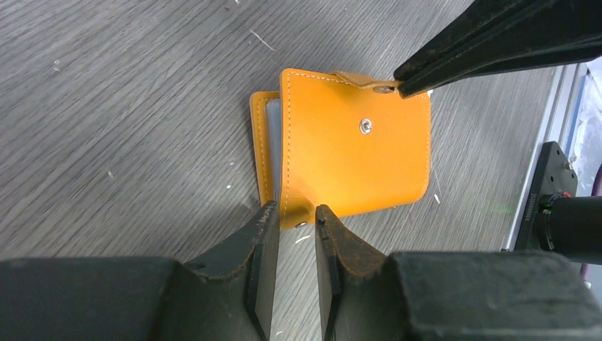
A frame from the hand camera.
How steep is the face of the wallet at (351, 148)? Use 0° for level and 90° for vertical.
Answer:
11 degrees
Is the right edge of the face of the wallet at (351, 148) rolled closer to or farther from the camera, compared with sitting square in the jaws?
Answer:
Farther from the camera
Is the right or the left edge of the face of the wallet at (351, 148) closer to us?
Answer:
The left edge
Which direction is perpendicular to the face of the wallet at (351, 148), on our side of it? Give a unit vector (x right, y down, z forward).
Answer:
x=0.48, y=0.05, z=-0.88
